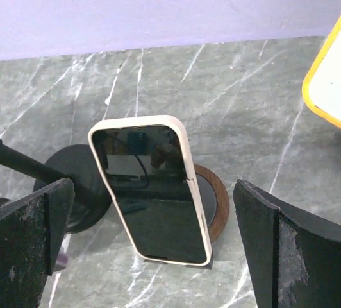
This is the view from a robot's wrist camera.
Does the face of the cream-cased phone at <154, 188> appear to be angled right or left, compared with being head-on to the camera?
left
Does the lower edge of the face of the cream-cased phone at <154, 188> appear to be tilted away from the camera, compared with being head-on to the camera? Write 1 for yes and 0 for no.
1
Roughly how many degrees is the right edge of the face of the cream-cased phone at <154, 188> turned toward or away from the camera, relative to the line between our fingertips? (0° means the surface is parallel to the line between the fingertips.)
toward the camera by 16°
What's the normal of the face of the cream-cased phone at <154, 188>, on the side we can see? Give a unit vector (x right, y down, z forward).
x=-0.25, y=0.55, z=-0.80
